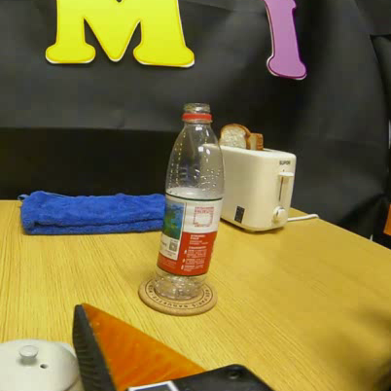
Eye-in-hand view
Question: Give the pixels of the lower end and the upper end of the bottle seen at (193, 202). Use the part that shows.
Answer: (175, 300) and (195, 103)

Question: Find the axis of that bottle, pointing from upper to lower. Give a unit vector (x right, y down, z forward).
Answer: x=-0.08, y=0.99, z=0.14

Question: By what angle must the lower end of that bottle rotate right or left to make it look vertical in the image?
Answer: Turn it right by 6 degrees

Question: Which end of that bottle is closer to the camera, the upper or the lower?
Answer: The upper end

